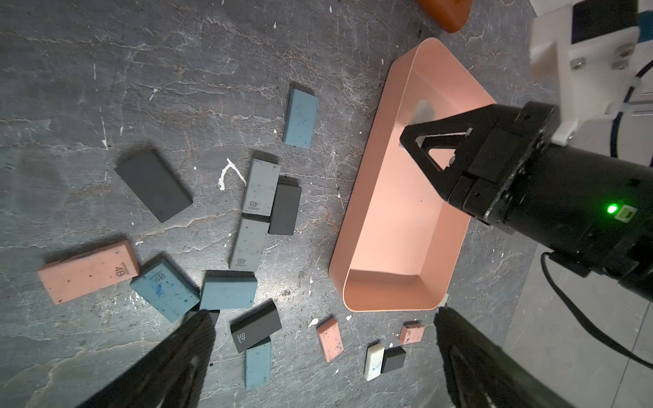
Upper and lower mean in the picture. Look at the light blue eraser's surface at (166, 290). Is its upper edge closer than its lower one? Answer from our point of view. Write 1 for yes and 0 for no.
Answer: 1
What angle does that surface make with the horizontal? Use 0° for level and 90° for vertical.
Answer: 1°
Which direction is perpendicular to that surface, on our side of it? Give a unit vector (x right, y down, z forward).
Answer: x=0.48, y=0.22, z=-0.85
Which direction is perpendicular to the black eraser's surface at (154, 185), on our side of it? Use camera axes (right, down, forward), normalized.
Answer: x=0.48, y=0.22, z=-0.85
